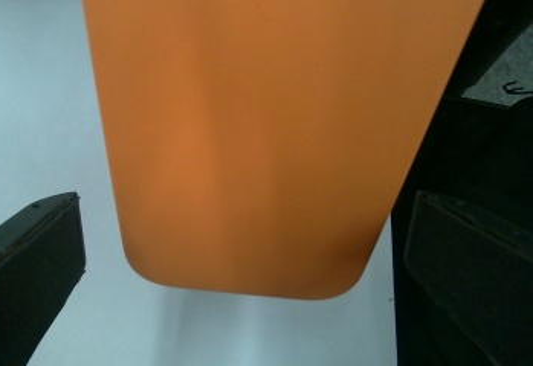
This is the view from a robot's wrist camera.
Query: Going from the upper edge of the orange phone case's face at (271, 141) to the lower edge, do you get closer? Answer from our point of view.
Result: nope
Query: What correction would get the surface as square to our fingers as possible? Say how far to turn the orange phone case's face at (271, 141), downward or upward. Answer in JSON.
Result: {"turn": "up", "degrees": 16}
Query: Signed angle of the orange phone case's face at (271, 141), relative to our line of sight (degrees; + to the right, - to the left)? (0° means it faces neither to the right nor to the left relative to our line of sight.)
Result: 5
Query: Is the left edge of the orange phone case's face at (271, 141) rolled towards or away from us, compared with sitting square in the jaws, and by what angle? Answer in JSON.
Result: {"direction": "away", "degrees": 5}
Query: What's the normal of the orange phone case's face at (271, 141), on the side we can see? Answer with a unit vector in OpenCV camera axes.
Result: x=0.06, y=0.54, z=-0.84
